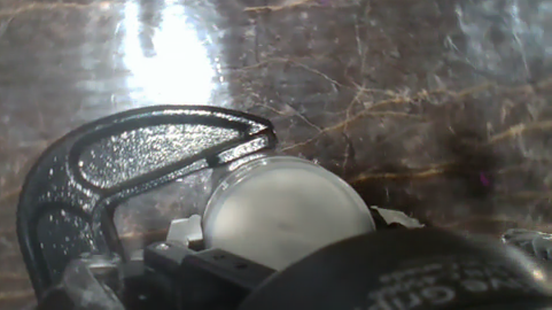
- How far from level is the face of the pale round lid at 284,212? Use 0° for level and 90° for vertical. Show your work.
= Normal (right, down, forward): (0.11, -0.01, -0.99)
Up: (0.14, 0.06, -0.99)
Result: 4 degrees.
